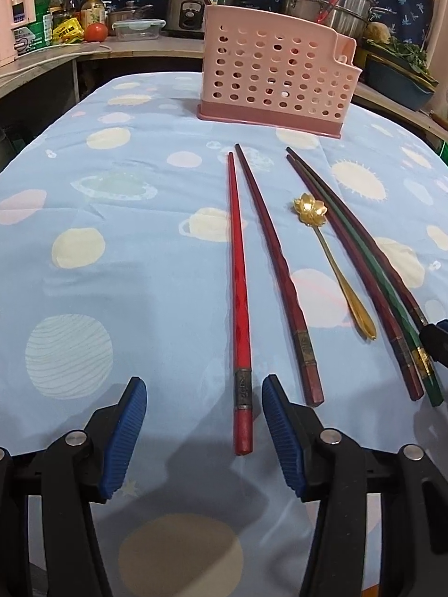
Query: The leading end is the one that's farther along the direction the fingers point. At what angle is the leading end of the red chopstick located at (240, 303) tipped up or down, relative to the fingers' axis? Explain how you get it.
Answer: Ends: upper (230, 152); lower (243, 454)
Axis, lower to upper (right, down, forward): x=-0.01, y=-0.83, z=0.55
Fingers: x=-0.08, y=-0.24, z=0.97
Result: Up by 42°
